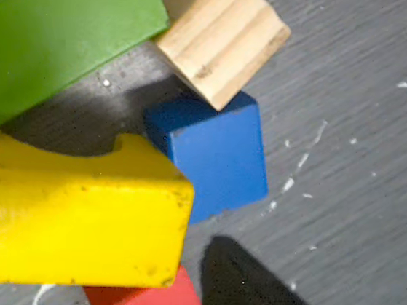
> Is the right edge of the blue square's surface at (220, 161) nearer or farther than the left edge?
Farther
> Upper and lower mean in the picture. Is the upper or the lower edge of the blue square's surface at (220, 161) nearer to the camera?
Upper
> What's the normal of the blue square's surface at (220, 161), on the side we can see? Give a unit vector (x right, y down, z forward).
[0.47, 0.44, -0.76]
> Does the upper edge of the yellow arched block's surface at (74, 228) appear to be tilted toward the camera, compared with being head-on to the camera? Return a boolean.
True
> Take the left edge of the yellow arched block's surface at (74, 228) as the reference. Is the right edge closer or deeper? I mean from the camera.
Deeper
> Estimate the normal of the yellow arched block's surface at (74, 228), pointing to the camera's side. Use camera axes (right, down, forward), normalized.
[0.53, 0.43, -0.73]
